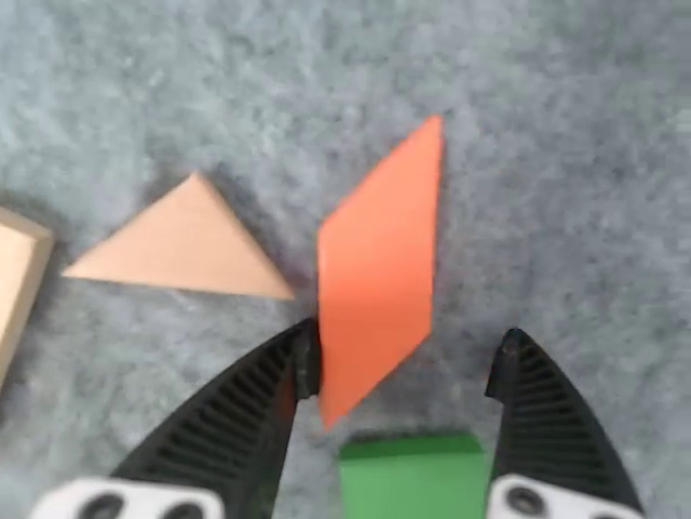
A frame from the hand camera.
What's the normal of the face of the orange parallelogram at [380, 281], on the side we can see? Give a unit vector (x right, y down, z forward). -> x=0.01, y=0.24, z=-0.97
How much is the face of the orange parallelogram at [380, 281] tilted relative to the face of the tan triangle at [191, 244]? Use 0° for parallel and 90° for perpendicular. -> 7°.
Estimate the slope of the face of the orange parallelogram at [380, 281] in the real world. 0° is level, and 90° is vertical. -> 5°.
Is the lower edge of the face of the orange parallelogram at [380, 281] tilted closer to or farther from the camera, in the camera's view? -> Farther.
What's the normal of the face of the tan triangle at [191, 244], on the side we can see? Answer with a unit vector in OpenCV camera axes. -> x=0.12, y=0.21, z=-0.97
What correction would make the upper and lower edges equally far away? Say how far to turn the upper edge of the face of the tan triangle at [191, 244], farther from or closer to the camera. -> Turn it farther from the camera by 11°.
